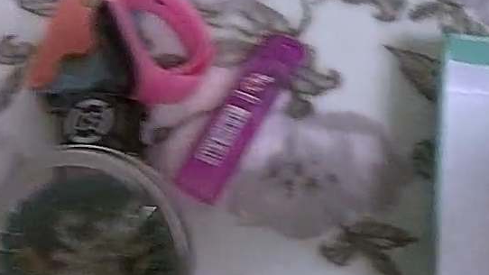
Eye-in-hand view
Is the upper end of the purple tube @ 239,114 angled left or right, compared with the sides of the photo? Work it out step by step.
Ends: upper 290,34; lower 191,196
Result: Right.

